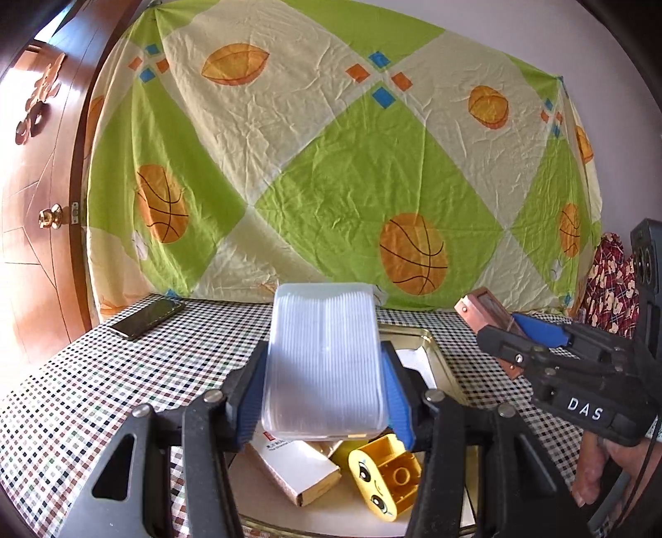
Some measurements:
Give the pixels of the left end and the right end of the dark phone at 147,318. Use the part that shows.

114,337 and 181,298

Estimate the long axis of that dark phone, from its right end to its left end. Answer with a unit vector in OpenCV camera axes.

[-0.17, 0.23, -0.96]

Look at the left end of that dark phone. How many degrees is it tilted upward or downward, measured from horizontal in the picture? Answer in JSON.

{"direction": "down", "degrees": 30}

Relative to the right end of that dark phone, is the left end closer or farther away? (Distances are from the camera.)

Closer

